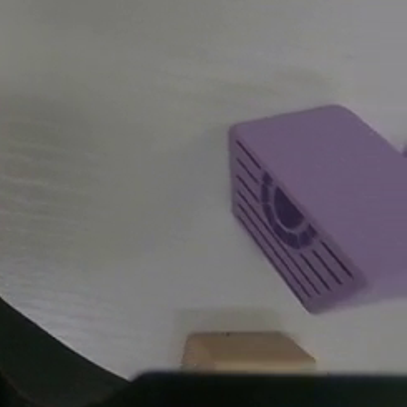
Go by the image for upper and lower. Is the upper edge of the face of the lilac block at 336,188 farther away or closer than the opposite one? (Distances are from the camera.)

Farther away

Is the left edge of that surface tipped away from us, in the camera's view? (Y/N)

N

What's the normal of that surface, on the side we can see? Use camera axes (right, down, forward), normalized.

(0.16, -0.70, -0.69)

